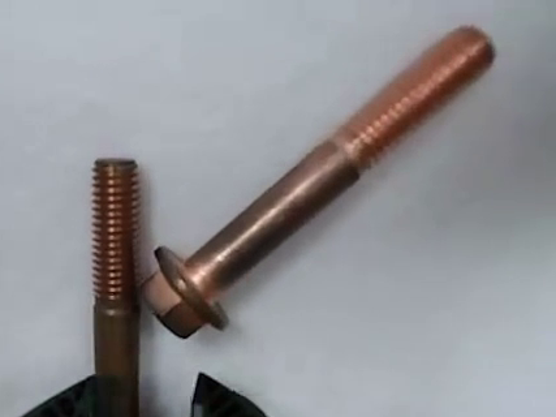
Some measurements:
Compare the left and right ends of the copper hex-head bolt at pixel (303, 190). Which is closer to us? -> the left end
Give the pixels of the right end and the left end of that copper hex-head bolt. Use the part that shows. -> (484, 34) and (156, 316)
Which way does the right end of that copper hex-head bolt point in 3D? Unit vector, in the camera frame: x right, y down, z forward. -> (0.75, -0.65, 0.10)
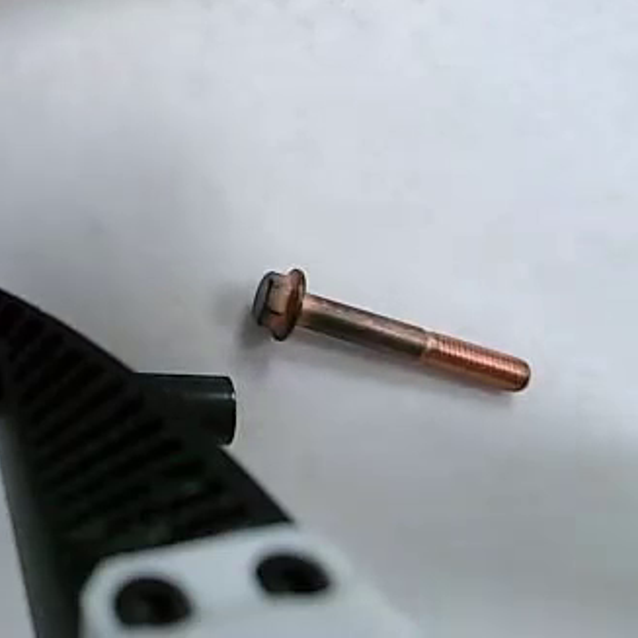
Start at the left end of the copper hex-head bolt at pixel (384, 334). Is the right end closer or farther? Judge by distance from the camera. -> farther
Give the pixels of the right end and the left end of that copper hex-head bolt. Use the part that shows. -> (529, 378) and (255, 295)
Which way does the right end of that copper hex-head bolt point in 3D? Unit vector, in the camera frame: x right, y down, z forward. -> (0.91, 0.26, 0.32)
